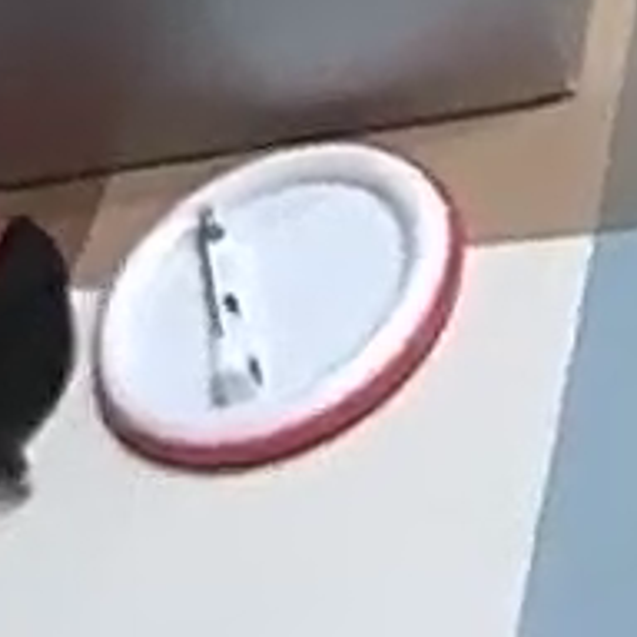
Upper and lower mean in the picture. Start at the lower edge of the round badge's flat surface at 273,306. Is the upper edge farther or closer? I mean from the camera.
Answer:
Farther.
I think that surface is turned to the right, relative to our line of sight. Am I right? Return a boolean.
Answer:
False
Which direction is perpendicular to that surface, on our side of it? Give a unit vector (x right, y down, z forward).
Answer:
[-0.40, -0.62, -0.67]
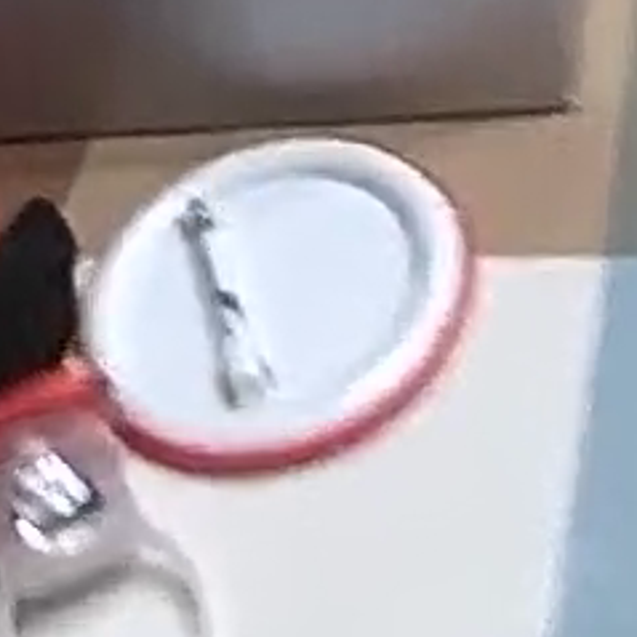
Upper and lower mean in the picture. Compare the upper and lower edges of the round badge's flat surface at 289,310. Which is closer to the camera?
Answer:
The lower edge.
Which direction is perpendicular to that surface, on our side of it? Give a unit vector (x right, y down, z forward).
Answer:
[-0.26, -0.59, -0.76]
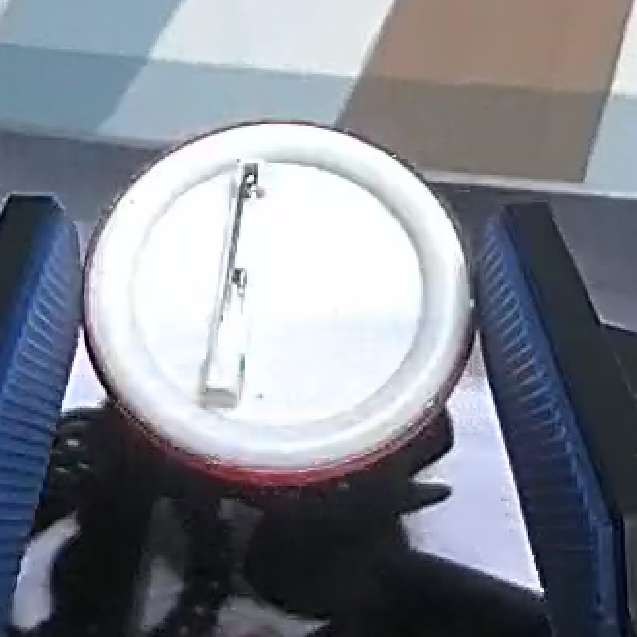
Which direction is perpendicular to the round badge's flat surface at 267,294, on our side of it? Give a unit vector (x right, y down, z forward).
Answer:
[-0.06, -0.32, -0.94]
